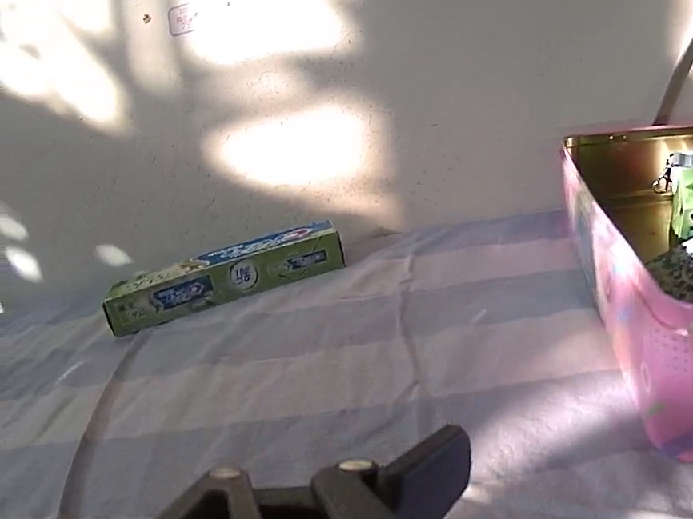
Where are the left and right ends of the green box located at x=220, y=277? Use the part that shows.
x=105, y=315 and x=340, y=242
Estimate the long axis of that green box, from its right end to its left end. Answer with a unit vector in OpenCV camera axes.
(-0.96, 0.25, -0.10)
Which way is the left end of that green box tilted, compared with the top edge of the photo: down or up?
down
